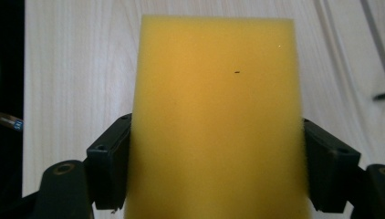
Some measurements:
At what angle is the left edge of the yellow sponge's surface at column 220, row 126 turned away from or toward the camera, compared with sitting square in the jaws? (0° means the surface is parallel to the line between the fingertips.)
0°
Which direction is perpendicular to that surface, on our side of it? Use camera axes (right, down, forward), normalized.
[0.01, -0.17, -0.99]
